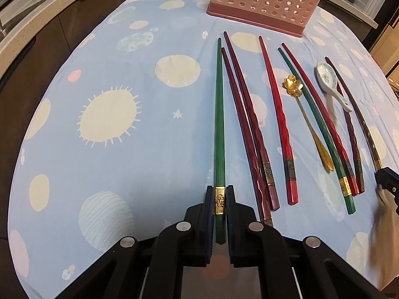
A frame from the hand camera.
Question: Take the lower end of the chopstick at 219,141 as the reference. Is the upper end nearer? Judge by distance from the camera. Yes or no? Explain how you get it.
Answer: Ends: upper 219,38; lower 220,244
Axis, lower to upper (right, down, forward): (0.05, -0.89, 0.45)
Result: no

